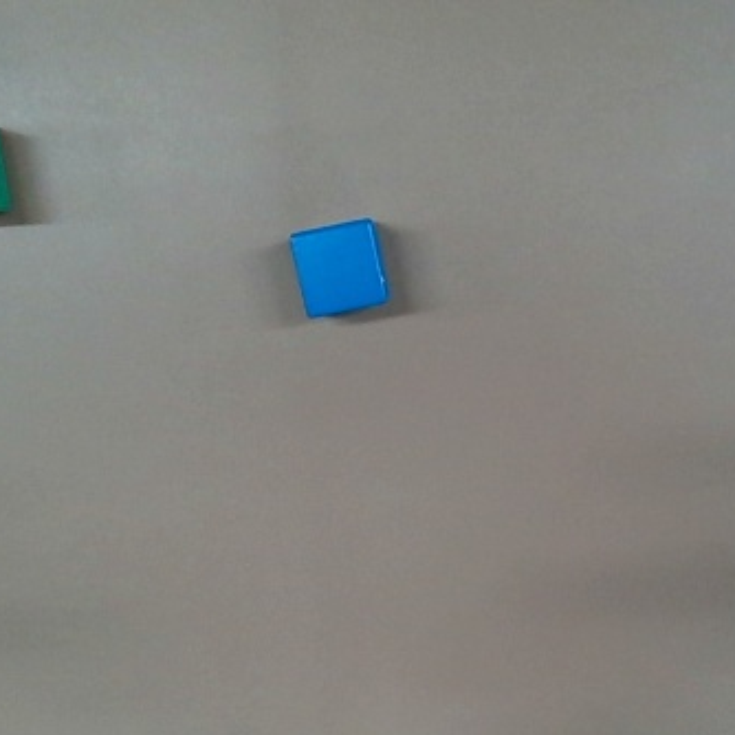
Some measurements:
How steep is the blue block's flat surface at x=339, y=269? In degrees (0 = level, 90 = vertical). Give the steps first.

Normal (right, down, forward): [-0.10, 0.12, -0.99]
Up: [-0.06, 0.13, -0.99]
Result: 3 degrees.

